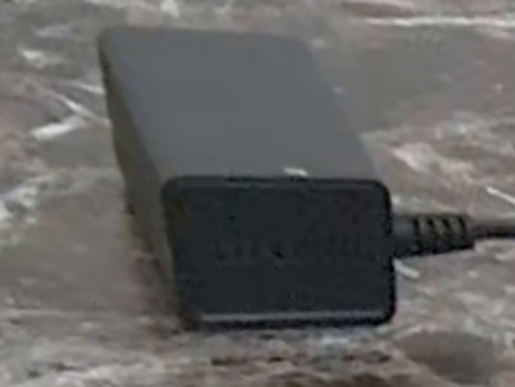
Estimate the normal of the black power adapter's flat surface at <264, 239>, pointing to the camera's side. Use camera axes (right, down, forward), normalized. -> x=0.14, y=0.42, z=-0.89
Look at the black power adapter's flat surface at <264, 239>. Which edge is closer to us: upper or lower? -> Upper.
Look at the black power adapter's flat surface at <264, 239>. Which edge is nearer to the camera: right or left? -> Left.
